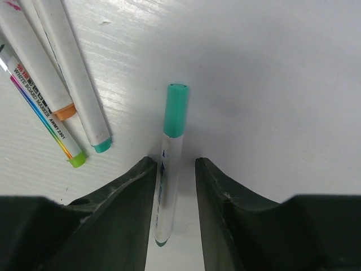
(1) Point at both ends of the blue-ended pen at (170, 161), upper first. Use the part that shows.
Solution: (178, 83) and (161, 246)
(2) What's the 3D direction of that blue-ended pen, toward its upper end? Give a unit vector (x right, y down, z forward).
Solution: (0.11, -0.91, -0.39)
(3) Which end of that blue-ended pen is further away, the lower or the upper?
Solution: Lower
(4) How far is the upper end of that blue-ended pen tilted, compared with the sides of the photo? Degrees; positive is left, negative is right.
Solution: -6
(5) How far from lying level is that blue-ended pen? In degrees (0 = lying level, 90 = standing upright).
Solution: 0 degrees
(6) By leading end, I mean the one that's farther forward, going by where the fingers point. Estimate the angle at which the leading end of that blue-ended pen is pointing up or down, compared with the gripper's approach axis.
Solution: Up by 63 degrees
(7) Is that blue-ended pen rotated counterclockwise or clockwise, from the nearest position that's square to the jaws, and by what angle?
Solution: Clockwise by 6 degrees
